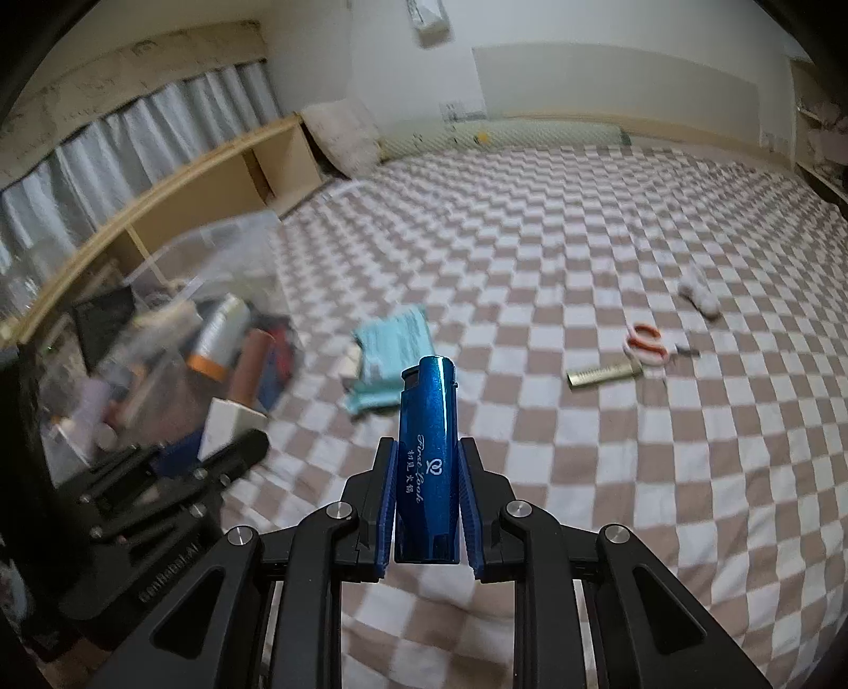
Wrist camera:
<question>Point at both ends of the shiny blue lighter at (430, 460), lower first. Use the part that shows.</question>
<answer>(426, 564) and (433, 355)</answer>
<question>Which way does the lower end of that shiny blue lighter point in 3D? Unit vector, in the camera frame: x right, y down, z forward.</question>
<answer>x=-0.04, y=0.83, z=-0.56</answer>
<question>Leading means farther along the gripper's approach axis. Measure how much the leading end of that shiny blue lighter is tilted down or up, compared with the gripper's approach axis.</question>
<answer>Up by 44°</answer>
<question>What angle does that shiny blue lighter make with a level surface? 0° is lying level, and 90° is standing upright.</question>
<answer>11°</answer>
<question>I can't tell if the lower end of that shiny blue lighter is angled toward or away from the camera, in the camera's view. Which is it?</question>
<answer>Toward</answer>
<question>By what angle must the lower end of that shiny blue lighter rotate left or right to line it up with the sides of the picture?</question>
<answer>Turn it right by 2°</answer>
